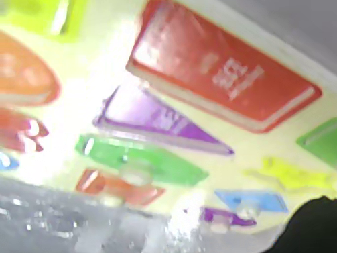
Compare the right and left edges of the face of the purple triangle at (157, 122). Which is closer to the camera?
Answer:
the right edge
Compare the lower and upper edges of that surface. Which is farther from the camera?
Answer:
the lower edge
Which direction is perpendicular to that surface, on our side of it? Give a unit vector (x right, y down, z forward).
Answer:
(-0.26, 0.87, -0.42)
